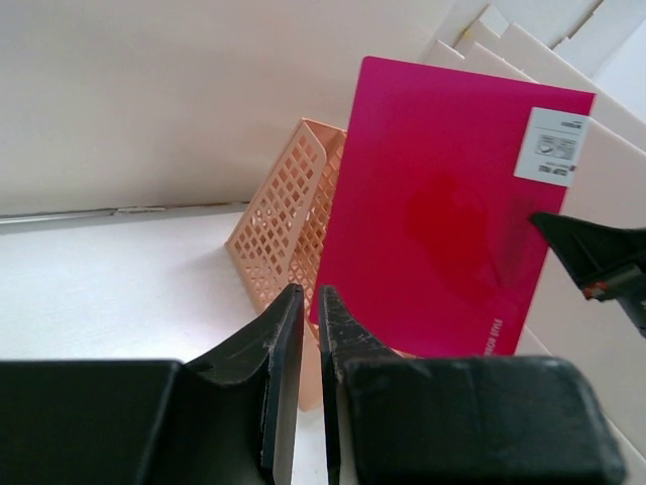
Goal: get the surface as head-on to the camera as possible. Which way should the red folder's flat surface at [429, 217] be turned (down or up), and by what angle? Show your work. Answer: Normal (right, down, forward): [-0.24, 0.12, -0.96]
Result: Turn it up by 3°.
